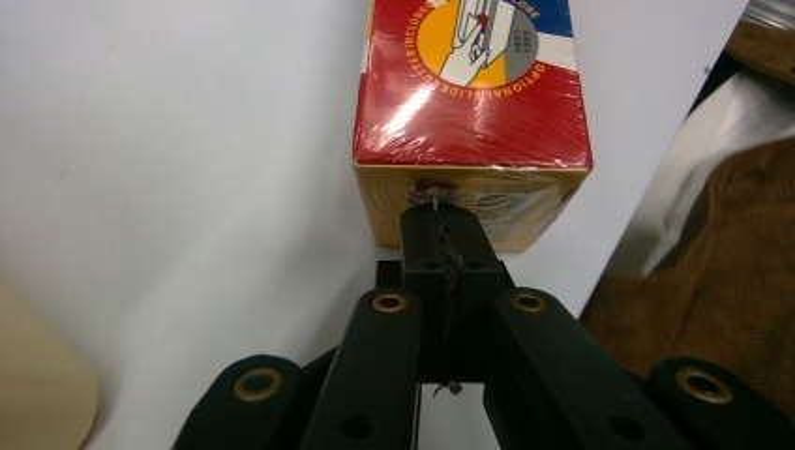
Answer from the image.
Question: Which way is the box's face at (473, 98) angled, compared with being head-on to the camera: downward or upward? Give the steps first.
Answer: Normal (right, down, forward): (-0.04, -0.36, -0.93)
Result: Upward.

